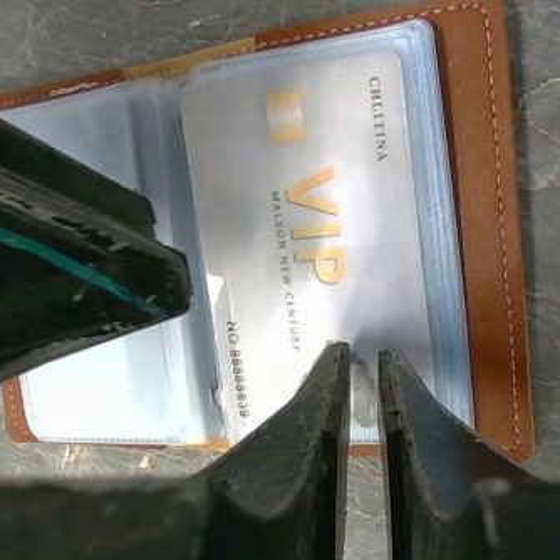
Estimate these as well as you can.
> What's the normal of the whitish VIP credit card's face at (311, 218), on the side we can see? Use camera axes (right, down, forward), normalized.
x=-0.42, y=0.19, z=-0.89
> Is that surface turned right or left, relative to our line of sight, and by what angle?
left by 22 degrees
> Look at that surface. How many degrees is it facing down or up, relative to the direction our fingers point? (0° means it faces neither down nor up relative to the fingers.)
up by 39 degrees
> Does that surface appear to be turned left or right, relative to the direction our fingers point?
left
